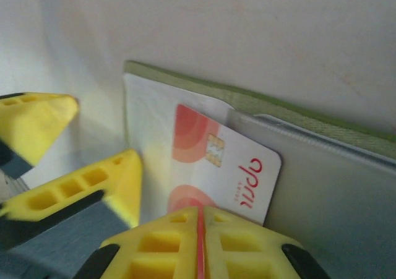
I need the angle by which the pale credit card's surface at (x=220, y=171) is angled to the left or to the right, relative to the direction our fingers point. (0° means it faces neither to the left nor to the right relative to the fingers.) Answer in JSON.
{"direction": "left", "degrees": 42}
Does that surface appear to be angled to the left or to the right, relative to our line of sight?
Left
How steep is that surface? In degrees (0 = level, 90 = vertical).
0°
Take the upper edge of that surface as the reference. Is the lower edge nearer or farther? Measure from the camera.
Farther
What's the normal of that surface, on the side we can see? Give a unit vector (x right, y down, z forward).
x=-0.66, y=0.24, z=-0.71
